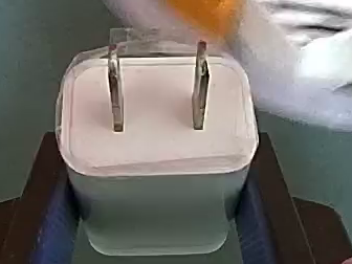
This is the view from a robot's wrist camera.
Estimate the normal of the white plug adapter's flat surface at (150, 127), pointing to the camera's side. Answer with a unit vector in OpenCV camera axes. (0.00, -0.37, -0.93)
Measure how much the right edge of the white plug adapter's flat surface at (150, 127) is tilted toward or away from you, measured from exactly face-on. 2° toward me
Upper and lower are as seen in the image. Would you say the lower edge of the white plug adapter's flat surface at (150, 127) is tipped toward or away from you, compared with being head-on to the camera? Toward me
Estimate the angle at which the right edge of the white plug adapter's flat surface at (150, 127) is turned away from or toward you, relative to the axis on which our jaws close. 2° toward me
